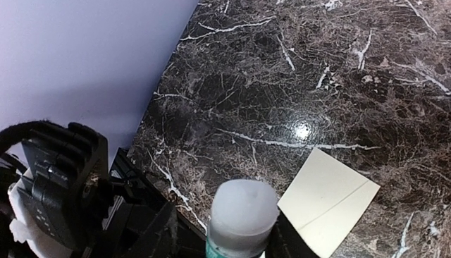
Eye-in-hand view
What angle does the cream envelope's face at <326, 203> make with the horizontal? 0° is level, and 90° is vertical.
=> 1 degree.
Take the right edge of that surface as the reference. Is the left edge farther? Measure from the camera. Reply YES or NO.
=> YES
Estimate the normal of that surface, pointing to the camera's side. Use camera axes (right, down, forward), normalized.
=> (-0.59, -0.26, -0.76)
